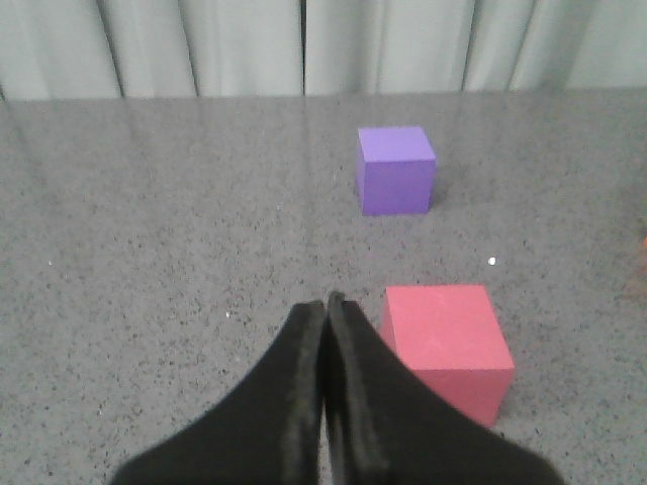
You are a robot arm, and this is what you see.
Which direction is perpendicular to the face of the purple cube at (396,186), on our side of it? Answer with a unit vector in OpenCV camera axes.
(0.03, 0.67, -0.75)
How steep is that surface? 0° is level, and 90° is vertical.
89 degrees
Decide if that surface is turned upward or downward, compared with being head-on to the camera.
Downward
